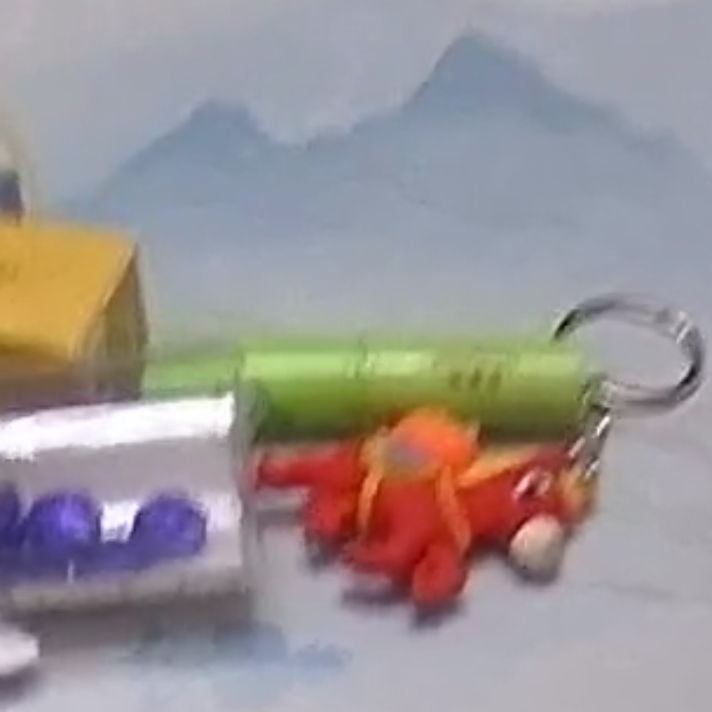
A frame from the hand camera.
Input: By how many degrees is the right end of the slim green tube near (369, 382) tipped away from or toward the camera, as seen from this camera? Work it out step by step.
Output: Ends: right (596, 390); left (141, 378)
Axis, left to right (right, down, forward): (1.00, 0.01, 0.03)
Result: away by 2 degrees
